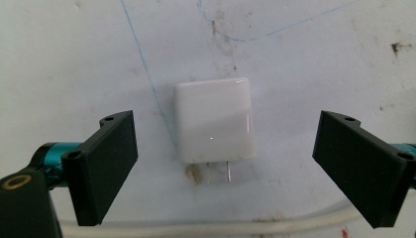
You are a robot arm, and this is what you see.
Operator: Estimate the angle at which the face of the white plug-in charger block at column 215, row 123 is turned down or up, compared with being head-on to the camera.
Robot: up by 2°
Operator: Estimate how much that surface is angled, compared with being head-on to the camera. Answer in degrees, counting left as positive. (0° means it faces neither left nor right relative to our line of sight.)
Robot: 0
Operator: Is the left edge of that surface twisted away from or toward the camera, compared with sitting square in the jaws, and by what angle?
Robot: away by 2°
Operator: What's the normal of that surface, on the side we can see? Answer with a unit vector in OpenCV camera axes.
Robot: x=-0.03, y=-0.05, z=-1.00
